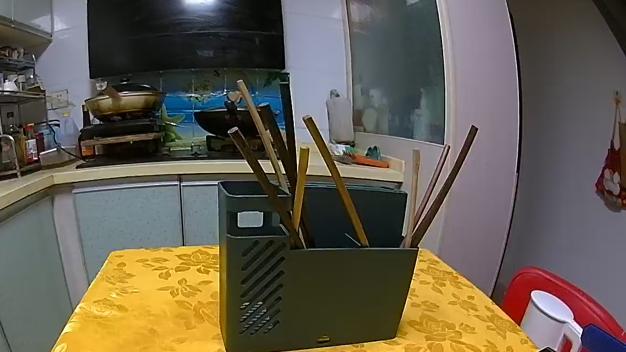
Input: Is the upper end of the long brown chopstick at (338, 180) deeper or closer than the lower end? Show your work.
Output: Ends: upper (305, 115); lower (365, 247)
Axis, lower to upper (right, down, forward): x=-0.38, y=-0.74, z=-0.56
Result: Closer
